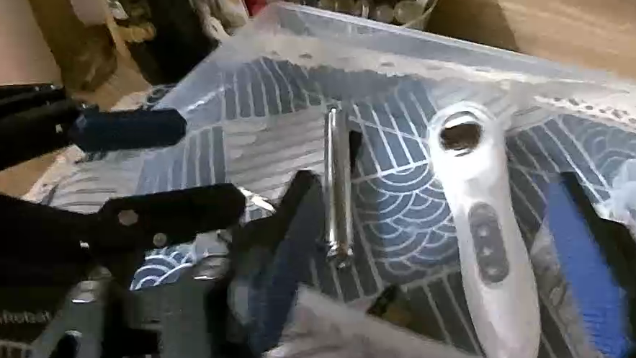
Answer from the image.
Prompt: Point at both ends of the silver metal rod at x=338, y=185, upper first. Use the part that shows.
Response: x=337, y=103 and x=341, y=266

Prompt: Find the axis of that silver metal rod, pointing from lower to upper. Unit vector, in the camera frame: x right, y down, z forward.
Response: [0.02, -0.79, 0.61]

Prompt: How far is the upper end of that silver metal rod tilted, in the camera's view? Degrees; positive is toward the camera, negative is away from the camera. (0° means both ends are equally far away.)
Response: -38

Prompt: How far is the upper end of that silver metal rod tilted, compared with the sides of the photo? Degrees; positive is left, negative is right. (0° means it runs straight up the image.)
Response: 2

